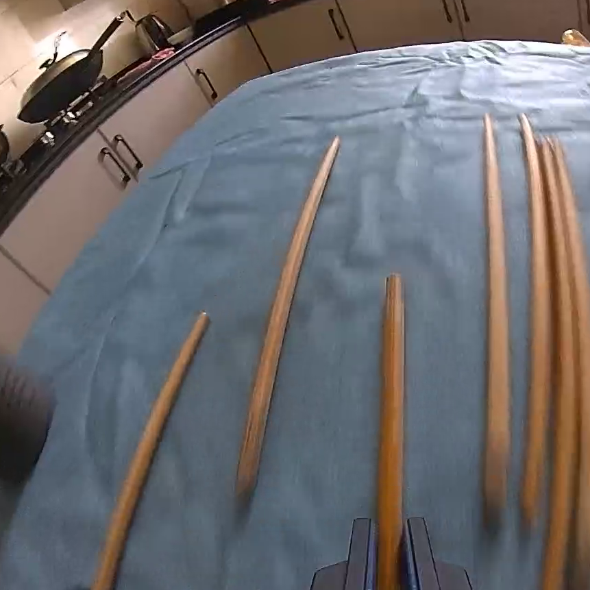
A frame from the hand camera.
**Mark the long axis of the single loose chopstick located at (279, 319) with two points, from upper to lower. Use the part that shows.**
(333, 137) and (241, 507)

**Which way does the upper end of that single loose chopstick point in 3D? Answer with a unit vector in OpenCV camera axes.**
x=0.17, y=-0.75, z=0.63

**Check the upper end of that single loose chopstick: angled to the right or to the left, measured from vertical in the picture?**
right

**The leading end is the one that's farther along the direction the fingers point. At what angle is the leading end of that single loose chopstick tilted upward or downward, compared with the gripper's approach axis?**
up by 51°

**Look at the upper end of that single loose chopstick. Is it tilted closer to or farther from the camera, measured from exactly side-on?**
farther

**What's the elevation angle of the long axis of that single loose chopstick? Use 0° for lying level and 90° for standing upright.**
0°

